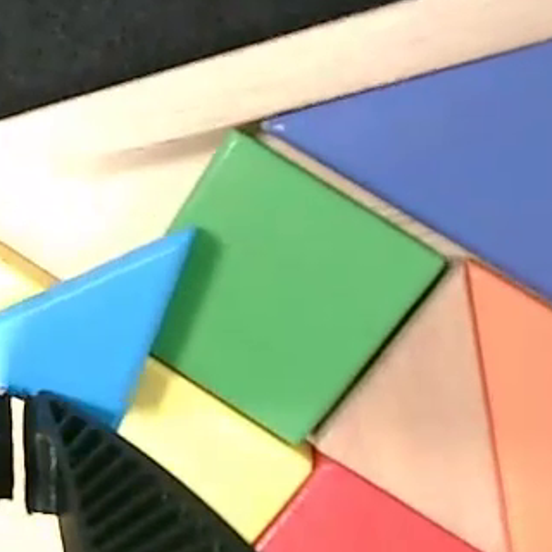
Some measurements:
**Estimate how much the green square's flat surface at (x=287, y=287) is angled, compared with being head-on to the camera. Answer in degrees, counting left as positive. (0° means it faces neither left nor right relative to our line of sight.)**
-1

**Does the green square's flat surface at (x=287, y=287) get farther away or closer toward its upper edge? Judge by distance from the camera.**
closer

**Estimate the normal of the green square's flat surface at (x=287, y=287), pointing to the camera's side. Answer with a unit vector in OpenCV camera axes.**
[0.01, 0.28, -0.96]

